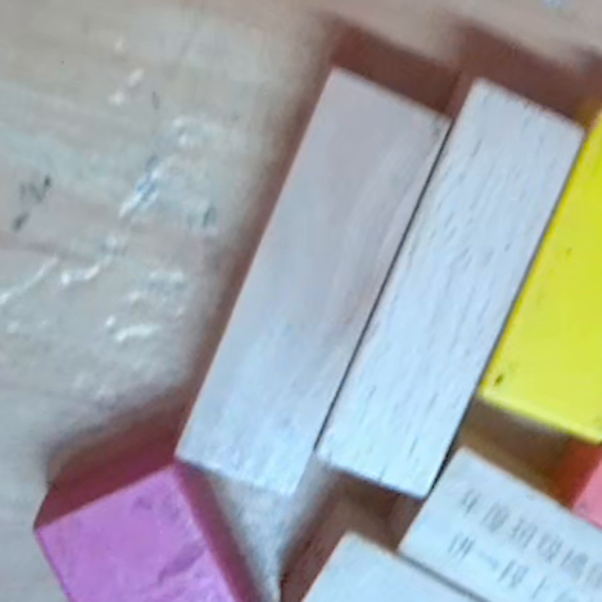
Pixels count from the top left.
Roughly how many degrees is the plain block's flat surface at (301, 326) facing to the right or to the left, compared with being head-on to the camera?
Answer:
4 degrees to the right.
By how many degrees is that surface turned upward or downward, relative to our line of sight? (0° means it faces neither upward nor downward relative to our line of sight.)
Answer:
17 degrees downward.
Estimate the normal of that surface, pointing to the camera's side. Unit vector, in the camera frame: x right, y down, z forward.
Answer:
[0.07, 0.27, -0.96]
